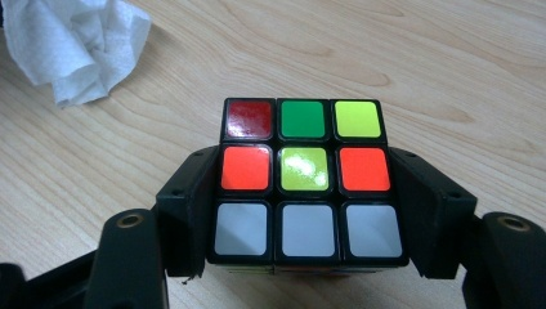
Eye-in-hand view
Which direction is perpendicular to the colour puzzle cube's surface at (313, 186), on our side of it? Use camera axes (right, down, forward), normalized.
x=0.02, y=-0.46, z=-0.89
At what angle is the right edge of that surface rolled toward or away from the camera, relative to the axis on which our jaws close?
away from the camera by 1°
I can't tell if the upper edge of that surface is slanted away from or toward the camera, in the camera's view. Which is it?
away from the camera
